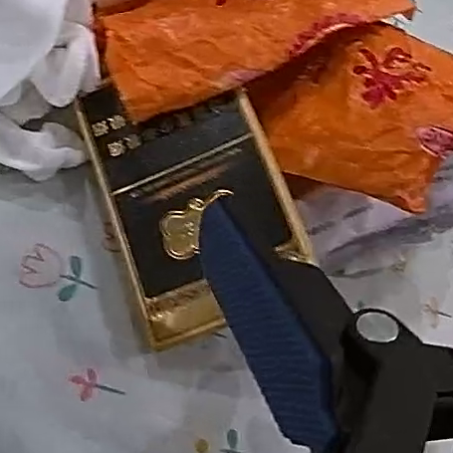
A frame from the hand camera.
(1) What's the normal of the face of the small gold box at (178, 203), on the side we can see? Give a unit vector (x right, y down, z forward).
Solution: [-0.06, -0.13, -0.99]
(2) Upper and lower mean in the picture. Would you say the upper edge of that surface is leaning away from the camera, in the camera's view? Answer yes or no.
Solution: Yes
